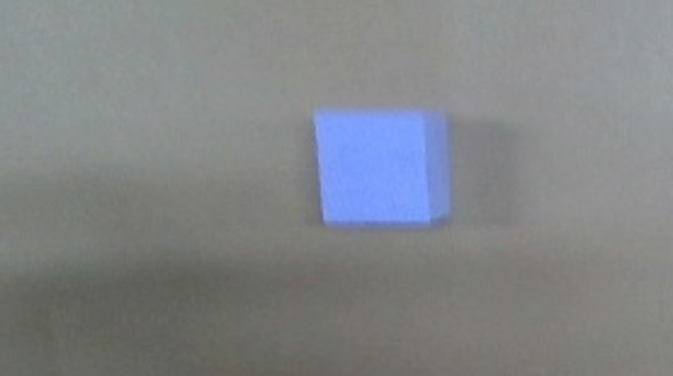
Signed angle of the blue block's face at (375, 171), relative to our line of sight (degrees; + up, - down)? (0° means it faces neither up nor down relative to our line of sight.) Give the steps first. Normal (right, down, forward): x=-0.31, y=0.08, z=-0.95
Result: -4
